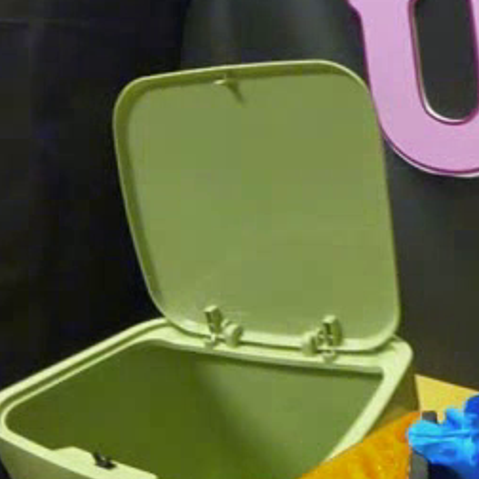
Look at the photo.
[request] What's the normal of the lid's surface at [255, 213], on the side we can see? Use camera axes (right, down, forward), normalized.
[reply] [-0.50, 0.34, -0.80]
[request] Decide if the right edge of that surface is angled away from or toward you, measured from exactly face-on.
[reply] Toward me.
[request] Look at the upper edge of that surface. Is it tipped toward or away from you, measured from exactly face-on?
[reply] Toward me.
